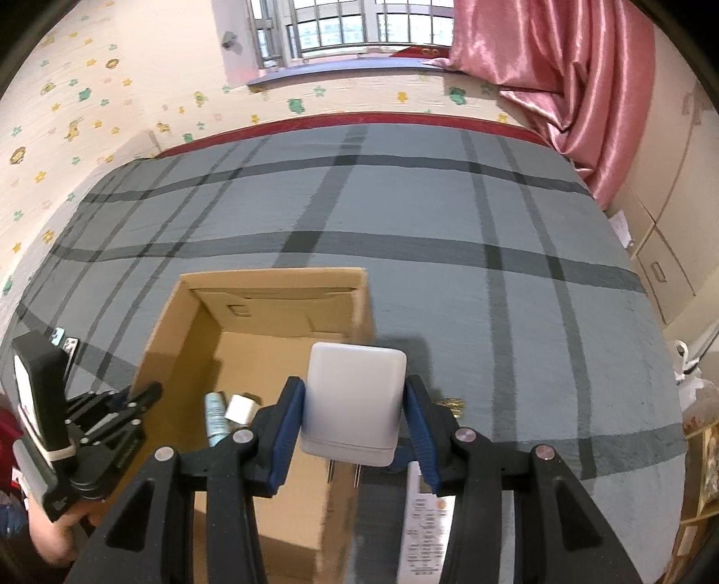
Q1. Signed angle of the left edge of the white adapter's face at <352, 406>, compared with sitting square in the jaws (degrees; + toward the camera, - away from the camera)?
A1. -7

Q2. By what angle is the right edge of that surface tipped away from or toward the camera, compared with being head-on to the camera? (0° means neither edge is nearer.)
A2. 8° toward

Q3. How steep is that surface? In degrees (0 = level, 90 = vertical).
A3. 18°

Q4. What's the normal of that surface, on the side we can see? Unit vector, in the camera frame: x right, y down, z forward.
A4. [-0.11, -0.34, -0.93]

